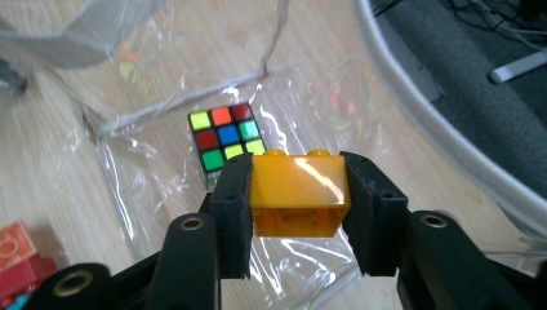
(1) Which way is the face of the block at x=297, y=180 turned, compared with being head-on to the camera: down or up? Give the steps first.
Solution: Normal (right, down, forward): [-0.02, -0.55, -0.83]
Result: up
